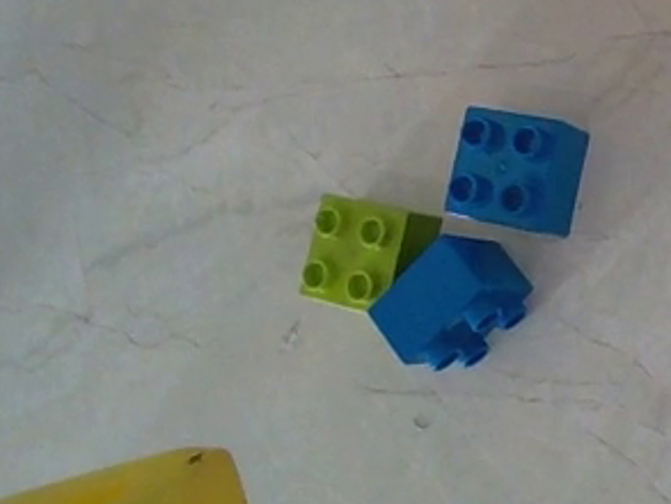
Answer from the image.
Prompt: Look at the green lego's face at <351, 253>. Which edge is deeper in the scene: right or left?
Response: Left

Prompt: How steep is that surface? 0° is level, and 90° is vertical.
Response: 3°

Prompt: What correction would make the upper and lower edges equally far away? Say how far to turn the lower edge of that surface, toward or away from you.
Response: Turn it away from me by 6°

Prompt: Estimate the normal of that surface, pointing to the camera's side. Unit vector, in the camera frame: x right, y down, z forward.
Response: [-0.57, -0.09, -0.82]

